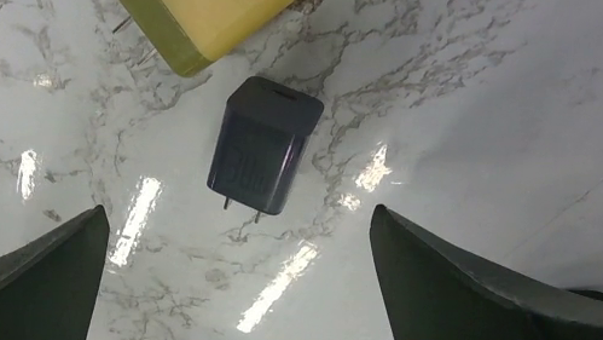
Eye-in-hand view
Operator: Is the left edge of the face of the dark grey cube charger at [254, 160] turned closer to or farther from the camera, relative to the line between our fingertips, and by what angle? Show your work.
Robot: Normal (right, down, forward): (-0.21, 0.49, -0.85)
Line between the fingertips: (0.99, -0.01, 0.12)
Result: 19 degrees farther from the camera
